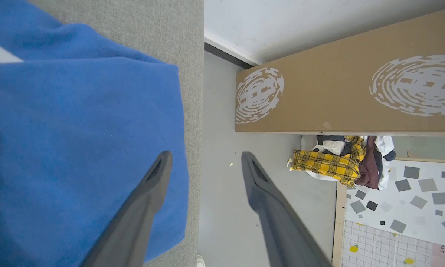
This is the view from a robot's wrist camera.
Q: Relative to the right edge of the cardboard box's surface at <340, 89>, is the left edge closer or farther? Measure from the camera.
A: farther
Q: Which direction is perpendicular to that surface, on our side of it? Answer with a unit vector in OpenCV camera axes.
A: [-0.70, -0.05, -0.71]
